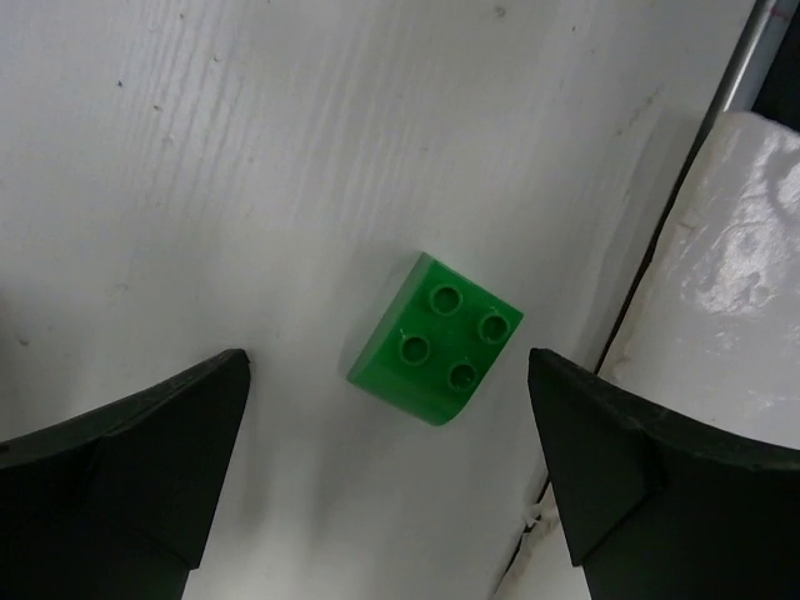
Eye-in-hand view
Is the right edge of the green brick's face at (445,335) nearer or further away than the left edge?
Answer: further away
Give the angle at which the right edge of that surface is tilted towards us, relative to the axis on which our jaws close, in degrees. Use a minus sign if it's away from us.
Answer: -5
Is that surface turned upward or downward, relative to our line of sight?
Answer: down
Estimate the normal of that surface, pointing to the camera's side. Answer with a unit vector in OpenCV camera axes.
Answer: (0.07, 0.20, -0.98)
